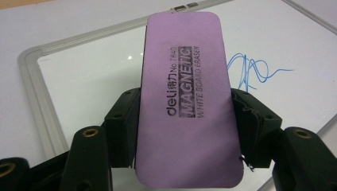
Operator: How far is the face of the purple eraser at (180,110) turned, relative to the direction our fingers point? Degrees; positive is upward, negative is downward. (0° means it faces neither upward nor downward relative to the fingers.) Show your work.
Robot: Normal (right, down, forward): [0.02, -0.39, -0.92]
Fingers: [0.00, -0.30, 0.95]
Result: 41
